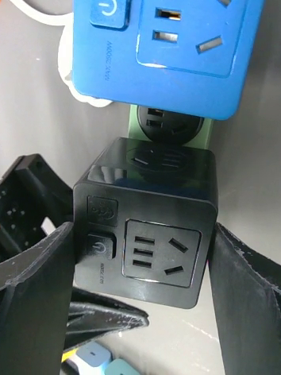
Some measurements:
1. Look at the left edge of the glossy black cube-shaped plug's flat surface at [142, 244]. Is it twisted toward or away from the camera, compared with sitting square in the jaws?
Away.
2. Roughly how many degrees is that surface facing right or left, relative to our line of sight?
Left by 15°.
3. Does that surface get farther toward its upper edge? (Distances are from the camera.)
No.
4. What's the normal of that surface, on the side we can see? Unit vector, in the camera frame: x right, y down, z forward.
[-0.22, 0.41, -0.89]
